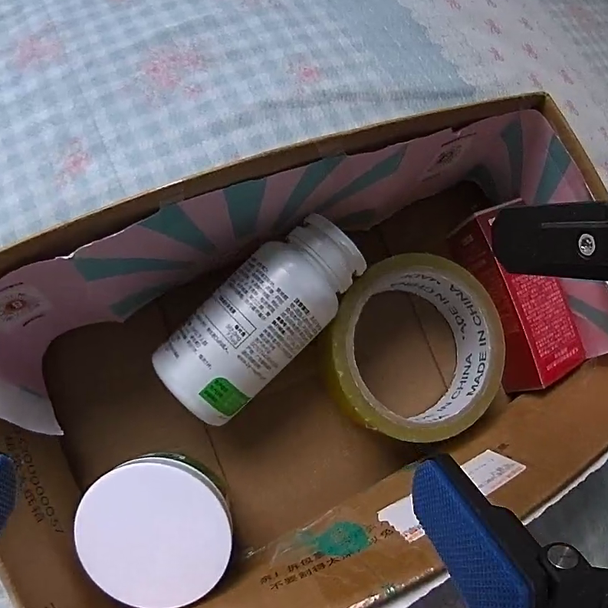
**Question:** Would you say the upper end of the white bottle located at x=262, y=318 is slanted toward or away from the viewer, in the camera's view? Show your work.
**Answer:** Ends: upper x=343, y=232; lower x=181, y=402
Axis, lower to upper (right, down, forward): (0.65, -0.70, 0.28)
Result: away

